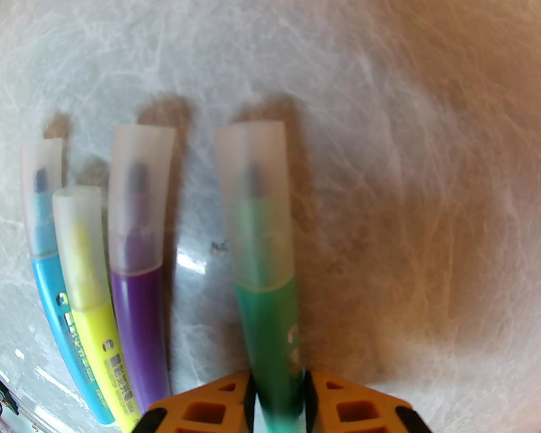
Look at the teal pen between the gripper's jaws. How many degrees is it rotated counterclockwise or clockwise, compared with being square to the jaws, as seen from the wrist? 6 degrees CCW
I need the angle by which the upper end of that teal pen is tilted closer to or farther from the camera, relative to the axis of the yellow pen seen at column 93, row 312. 0 degrees
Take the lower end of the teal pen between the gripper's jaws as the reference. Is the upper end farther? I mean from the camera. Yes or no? No
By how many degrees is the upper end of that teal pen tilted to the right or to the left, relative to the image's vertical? 7 degrees left
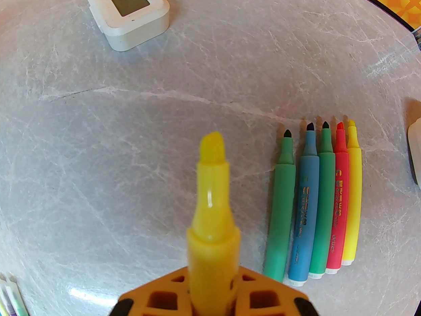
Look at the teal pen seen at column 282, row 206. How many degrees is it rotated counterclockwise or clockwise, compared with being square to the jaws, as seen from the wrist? 8 degrees CW
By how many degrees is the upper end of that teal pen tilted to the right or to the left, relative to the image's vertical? 6 degrees right
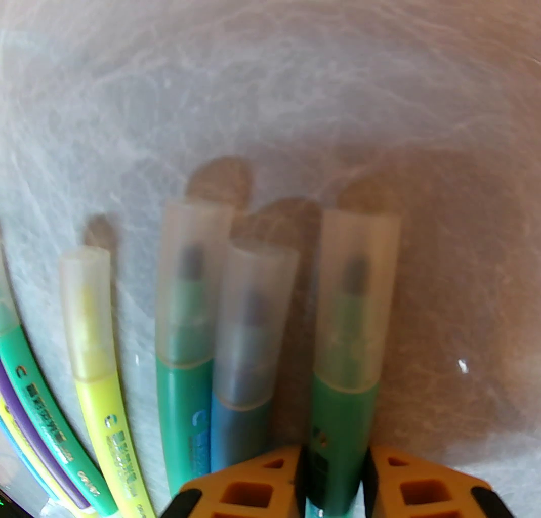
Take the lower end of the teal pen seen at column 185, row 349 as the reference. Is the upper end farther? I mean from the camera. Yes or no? No
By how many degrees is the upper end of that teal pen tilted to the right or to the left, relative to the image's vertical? 1 degree right
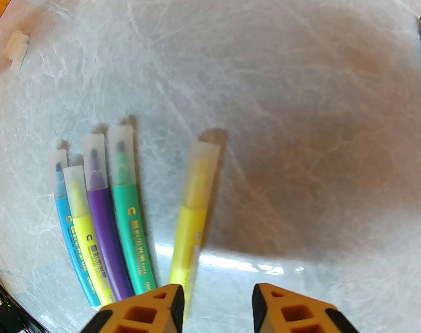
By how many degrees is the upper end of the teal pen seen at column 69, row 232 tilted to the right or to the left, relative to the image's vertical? 15 degrees left
